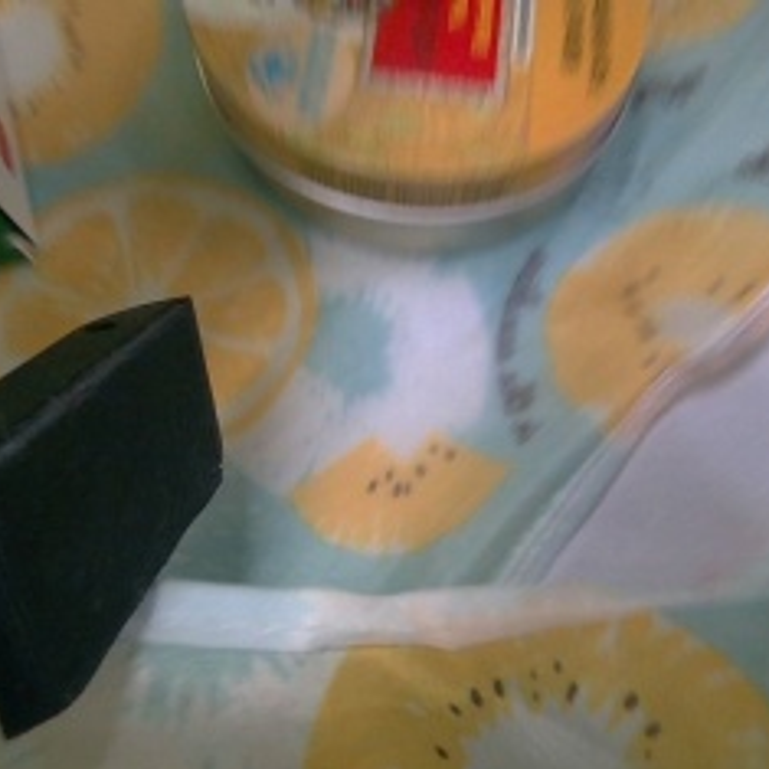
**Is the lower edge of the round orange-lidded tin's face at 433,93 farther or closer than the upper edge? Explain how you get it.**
Normal (right, down, forward): x=-0.07, y=-0.19, z=-0.98
Result: Closer

